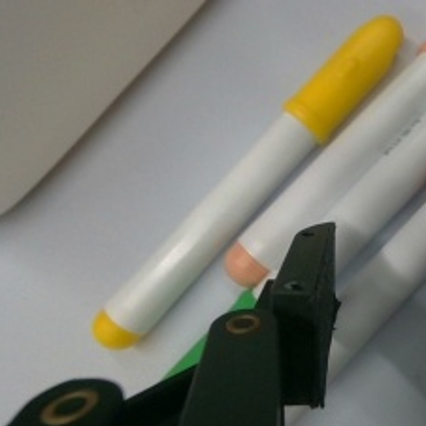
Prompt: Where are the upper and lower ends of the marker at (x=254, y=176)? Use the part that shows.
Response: (x=395, y=20) and (x=104, y=345)

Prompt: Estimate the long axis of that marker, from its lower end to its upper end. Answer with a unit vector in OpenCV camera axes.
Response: x=0.64, y=-0.76, z=-0.14

